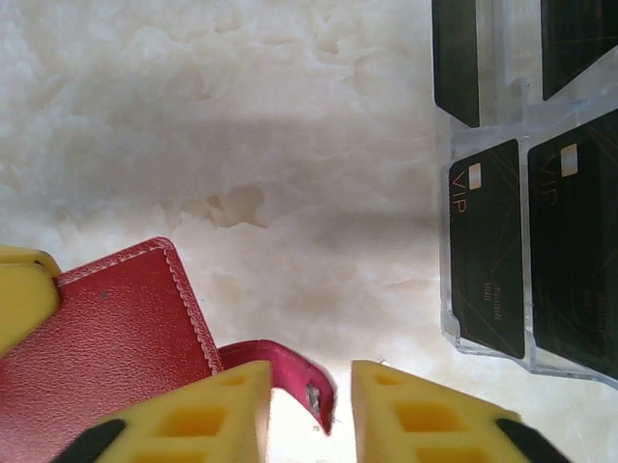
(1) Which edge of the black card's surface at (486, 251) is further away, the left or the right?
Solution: left
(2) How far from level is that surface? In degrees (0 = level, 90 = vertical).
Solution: 57 degrees
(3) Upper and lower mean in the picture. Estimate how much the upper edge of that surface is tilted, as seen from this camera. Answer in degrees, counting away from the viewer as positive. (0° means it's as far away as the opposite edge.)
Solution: 1
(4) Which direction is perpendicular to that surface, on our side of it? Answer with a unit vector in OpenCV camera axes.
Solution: x=-0.97, y=-0.04, z=-0.26
